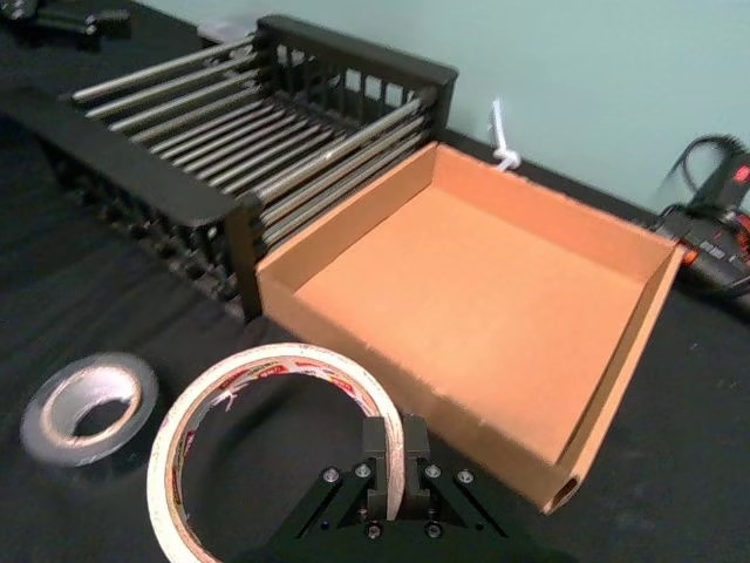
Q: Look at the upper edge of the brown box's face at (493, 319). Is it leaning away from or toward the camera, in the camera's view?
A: Away.
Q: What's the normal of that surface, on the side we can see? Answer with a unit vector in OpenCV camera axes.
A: x=0.05, y=-0.70, z=-0.71
